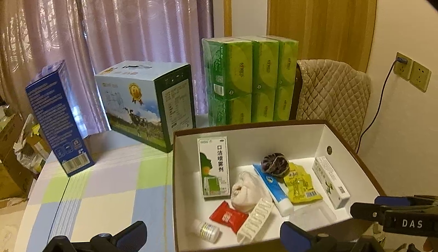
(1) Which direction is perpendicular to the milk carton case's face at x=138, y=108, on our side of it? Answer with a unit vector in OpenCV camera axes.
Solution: x=-0.51, y=0.46, z=-0.73
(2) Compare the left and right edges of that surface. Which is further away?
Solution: The left edge
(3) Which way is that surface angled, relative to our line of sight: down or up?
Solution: Down
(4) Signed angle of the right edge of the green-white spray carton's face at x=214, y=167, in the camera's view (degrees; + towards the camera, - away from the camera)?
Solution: -2
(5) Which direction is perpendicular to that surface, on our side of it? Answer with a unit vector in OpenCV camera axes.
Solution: x=0.06, y=-0.03, z=-1.00
